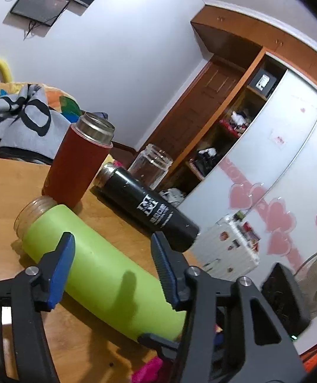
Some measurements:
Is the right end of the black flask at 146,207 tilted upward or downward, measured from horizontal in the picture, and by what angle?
36 degrees down

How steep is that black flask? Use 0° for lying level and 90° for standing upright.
0 degrees

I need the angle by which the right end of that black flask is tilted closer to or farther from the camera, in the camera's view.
7 degrees farther

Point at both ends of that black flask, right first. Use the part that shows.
194,242 and 99,172

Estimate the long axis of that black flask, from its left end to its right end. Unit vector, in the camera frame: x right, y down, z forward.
[0.80, 0.59, 0.11]

